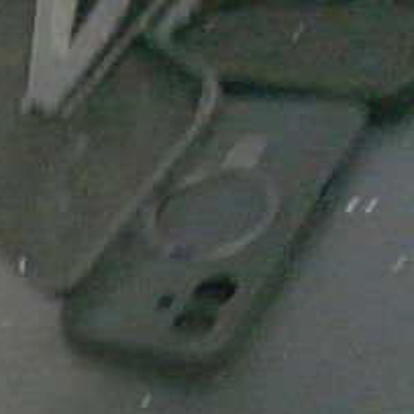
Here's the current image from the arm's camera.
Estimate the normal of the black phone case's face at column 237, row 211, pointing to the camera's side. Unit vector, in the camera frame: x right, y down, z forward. [-0.09, -0.78, -0.61]
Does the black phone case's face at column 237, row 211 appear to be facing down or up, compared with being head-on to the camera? Up
